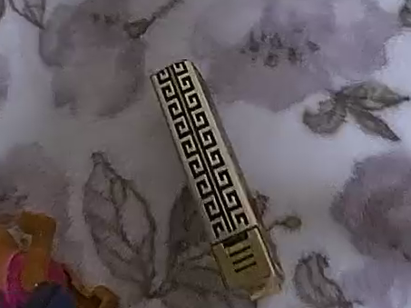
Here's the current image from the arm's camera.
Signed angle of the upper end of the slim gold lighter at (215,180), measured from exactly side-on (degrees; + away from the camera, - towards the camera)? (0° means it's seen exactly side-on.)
22
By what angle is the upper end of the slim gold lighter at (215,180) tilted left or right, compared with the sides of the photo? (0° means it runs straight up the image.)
left by 22°
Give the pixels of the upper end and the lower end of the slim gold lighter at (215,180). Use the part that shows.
(169,64) and (264,296)
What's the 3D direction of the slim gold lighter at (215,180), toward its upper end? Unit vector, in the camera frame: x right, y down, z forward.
(-0.34, -0.85, 0.40)
